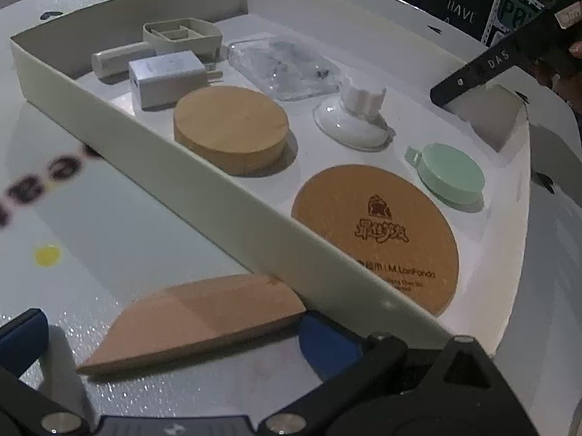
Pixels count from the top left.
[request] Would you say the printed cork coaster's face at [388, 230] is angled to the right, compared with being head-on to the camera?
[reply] Yep.
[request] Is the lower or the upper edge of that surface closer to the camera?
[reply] The lower edge.
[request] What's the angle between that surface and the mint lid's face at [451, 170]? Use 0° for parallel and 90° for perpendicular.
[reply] 3 degrees.
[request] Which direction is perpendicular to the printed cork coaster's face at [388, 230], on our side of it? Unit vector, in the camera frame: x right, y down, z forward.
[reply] (0.22, -0.64, -0.74)
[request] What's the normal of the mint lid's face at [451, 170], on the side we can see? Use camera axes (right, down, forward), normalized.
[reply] (0.17, -0.65, -0.74)
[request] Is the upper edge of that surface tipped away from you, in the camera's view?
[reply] Yep.
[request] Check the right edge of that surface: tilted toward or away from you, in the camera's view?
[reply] Away from me.
